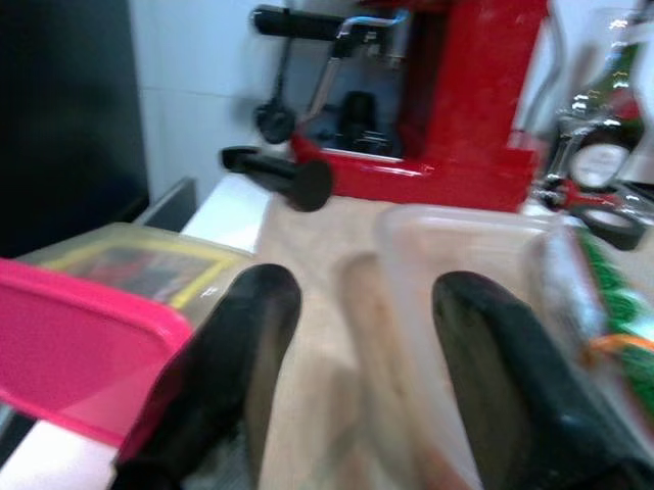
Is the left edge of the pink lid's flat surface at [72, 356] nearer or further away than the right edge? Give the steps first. Normal (right, down, forward): [-0.30, 0.34, -0.89]
Result: Further away.
